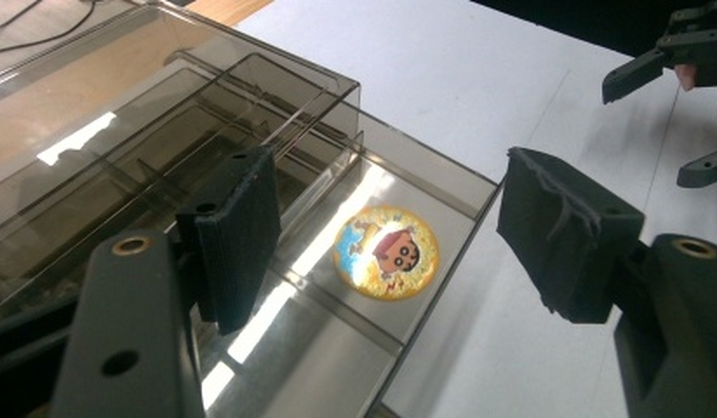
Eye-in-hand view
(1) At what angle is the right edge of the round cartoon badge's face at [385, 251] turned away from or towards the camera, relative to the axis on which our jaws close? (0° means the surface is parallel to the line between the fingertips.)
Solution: 2° away from the camera.
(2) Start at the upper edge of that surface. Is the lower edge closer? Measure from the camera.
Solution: Yes.
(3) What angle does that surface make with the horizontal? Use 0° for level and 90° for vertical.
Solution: 2°.
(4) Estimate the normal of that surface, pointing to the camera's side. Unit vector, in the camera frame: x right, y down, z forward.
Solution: [0.02, -0.59, -0.81]
